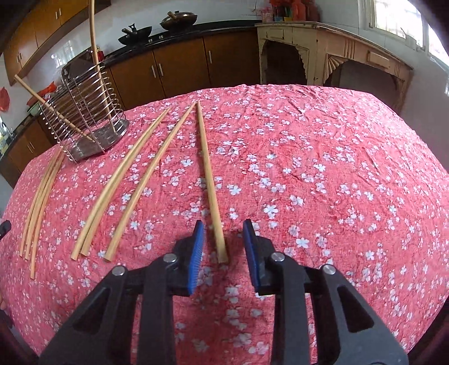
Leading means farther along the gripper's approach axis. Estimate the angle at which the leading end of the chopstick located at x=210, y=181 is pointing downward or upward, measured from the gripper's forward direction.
35° up

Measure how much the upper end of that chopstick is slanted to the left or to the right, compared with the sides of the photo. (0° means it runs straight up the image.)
9° left

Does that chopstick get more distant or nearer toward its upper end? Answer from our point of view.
more distant

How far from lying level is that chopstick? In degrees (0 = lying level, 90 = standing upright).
0°

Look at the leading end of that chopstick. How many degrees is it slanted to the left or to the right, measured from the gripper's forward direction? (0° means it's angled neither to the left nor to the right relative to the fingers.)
12° left

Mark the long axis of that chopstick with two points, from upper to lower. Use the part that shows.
x=198, y=100 and x=224, y=262

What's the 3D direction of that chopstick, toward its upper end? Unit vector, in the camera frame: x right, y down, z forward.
(-0.18, -0.75, 0.64)

